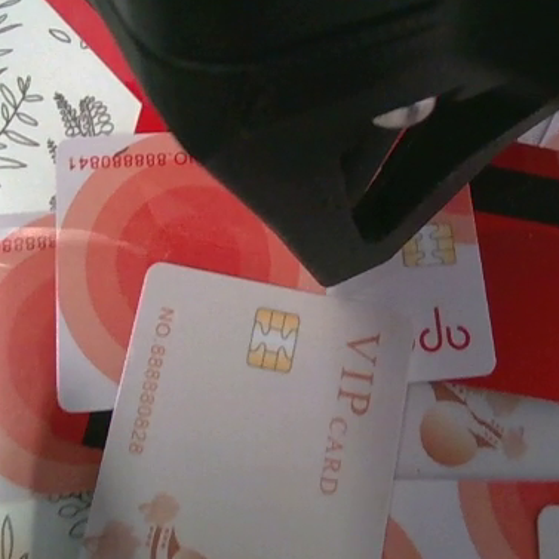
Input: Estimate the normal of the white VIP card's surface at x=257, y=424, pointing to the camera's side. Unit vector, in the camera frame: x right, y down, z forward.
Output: (0.12, -0.10, -0.99)
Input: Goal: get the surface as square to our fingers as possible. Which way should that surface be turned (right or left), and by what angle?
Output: Turn it 10° left
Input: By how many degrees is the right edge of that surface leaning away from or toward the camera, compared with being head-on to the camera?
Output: 5° away
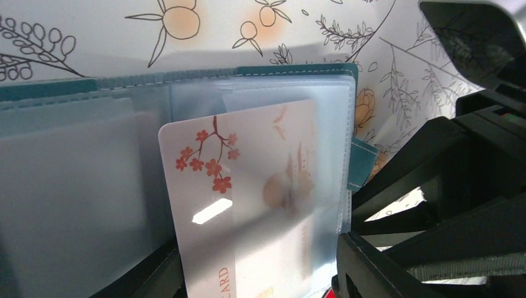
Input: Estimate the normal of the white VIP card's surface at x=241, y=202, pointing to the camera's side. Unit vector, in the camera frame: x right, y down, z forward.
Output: (0.54, 0.23, -0.81)
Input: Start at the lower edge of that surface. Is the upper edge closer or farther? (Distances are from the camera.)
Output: Closer
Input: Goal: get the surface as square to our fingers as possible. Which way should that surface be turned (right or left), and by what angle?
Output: Turn it 34° left
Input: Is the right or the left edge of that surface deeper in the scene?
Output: Right
